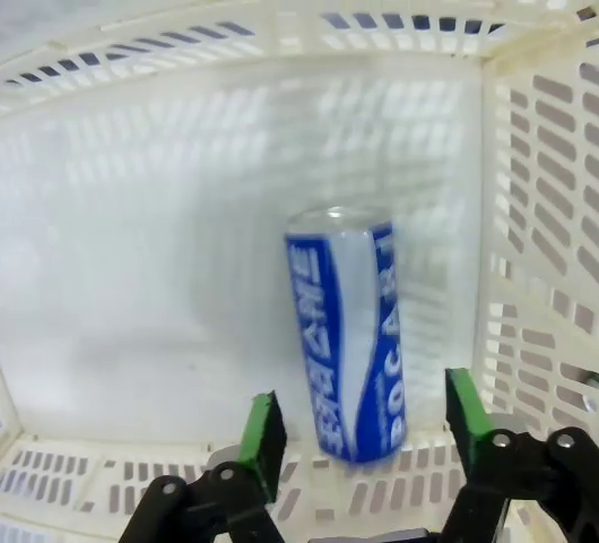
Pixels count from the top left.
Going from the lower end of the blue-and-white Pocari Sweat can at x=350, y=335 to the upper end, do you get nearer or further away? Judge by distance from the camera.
nearer
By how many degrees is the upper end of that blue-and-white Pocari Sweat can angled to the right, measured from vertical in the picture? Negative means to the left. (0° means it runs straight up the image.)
-6
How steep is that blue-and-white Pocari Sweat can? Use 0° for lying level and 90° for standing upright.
1°
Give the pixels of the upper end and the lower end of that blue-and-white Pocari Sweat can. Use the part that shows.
x=337, y=207 and x=364, y=464
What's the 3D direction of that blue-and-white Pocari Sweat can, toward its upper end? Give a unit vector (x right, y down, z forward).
(-0.13, -0.96, -0.26)
